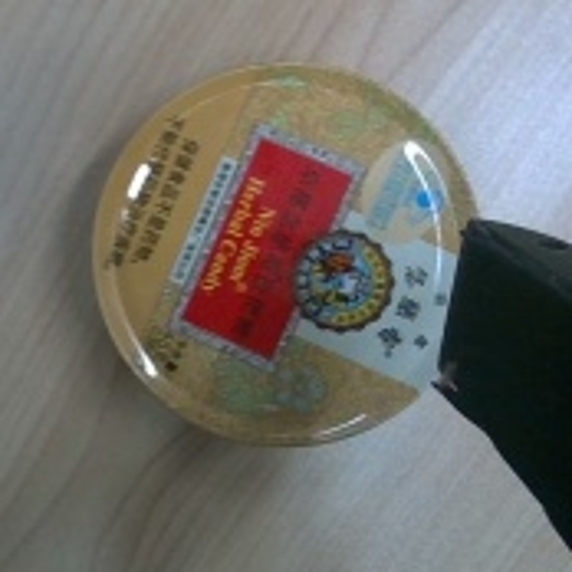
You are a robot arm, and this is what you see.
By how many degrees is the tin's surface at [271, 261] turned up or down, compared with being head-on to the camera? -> 2° down
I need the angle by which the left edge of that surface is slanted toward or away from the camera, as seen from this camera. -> 7° toward
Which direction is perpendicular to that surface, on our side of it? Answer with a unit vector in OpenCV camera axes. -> x=0.14, y=0.08, z=-0.99
